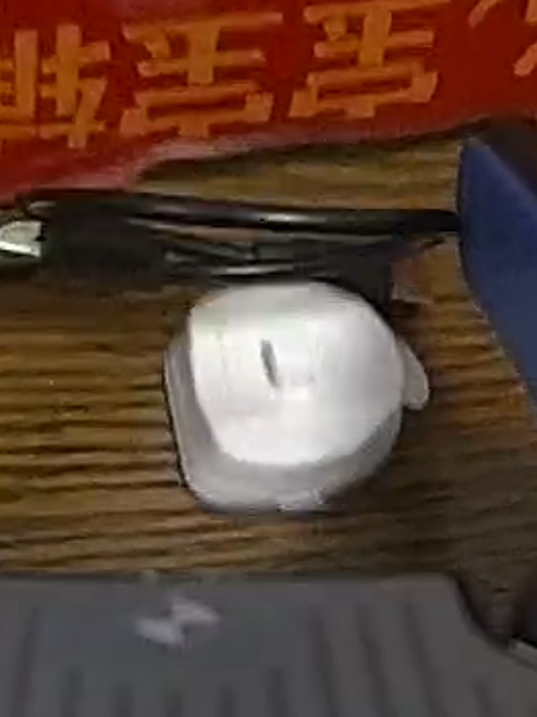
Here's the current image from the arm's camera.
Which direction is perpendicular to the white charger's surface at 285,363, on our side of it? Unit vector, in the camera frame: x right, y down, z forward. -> x=0.11, y=-0.48, z=-0.87
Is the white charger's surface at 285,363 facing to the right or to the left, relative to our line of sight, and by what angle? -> 8° right.
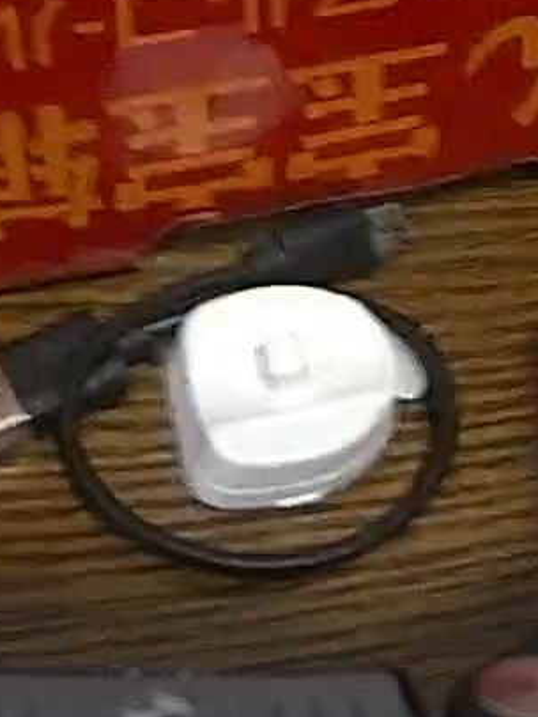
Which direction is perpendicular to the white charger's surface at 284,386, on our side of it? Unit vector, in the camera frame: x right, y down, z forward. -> x=0.01, y=-0.51, z=-0.86
